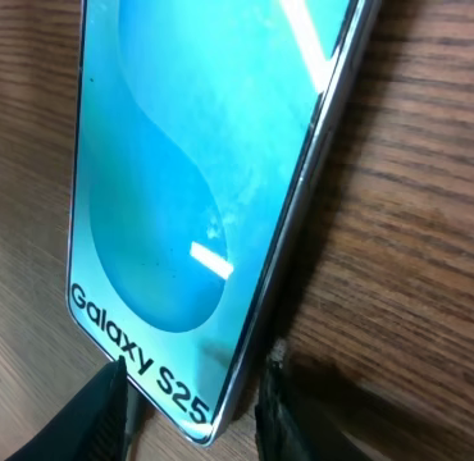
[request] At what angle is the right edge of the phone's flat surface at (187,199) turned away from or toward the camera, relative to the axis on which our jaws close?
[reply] toward the camera by 41°
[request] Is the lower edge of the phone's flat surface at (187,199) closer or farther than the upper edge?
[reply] farther
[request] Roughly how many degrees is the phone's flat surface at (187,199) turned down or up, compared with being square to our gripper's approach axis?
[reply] up by 4°
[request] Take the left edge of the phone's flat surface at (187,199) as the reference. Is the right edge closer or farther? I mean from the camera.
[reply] closer
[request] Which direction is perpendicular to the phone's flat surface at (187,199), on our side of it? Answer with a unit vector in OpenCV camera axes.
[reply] [-0.58, 0.26, -0.77]
